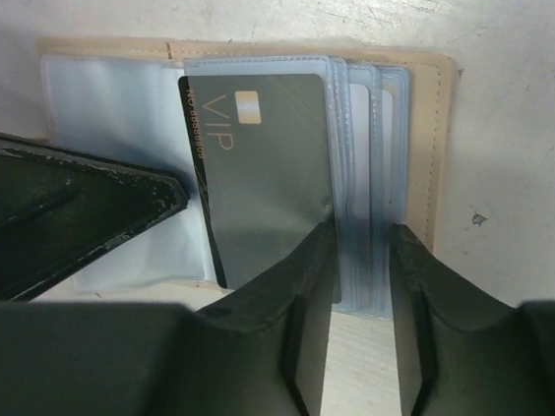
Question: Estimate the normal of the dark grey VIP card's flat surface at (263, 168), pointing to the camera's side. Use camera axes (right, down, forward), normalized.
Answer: x=-0.38, y=0.42, z=-0.82

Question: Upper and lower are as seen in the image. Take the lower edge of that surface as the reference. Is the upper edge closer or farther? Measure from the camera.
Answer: closer

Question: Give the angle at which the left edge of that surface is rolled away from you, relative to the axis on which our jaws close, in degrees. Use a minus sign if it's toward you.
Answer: 12

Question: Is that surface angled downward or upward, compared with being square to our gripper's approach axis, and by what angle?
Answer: 28 deg up

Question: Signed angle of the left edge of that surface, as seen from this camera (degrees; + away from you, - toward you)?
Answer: 26

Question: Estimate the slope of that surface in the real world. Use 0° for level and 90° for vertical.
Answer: 2 deg

